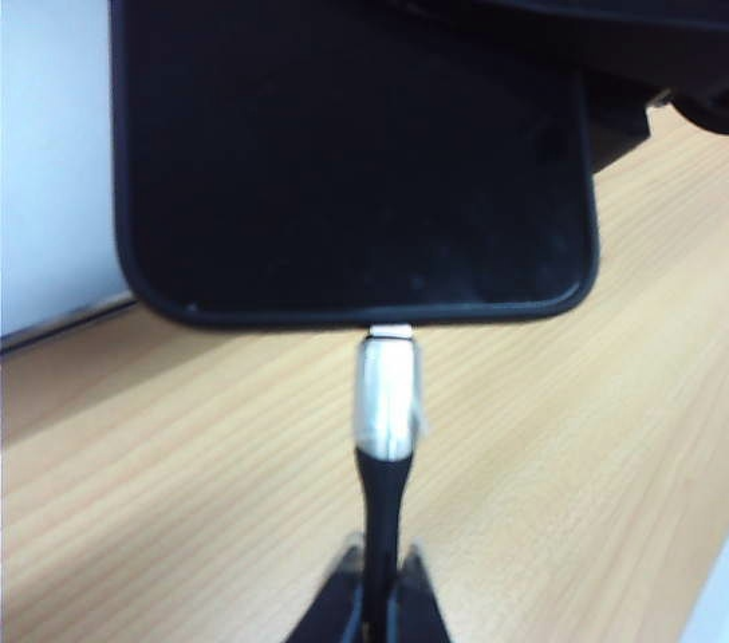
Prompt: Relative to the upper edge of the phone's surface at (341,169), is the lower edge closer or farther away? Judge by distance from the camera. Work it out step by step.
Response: Normal (right, down, forward): [0.20, -0.16, -0.97]
Result: Closer

